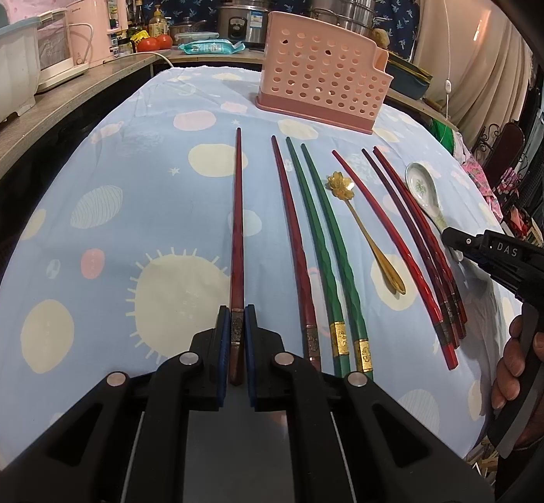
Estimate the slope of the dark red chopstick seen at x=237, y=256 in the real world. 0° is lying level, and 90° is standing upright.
0°
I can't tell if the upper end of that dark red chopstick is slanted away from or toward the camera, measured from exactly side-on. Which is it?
Away from the camera
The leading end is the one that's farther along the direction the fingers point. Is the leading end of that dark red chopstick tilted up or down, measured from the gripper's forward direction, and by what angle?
40° up
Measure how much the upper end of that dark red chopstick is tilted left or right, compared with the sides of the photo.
1° right
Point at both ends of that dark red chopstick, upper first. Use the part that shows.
x=239, y=127 and x=235, y=385
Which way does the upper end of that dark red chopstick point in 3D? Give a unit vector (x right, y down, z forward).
x=-0.07, y=-0.83, z=0.56
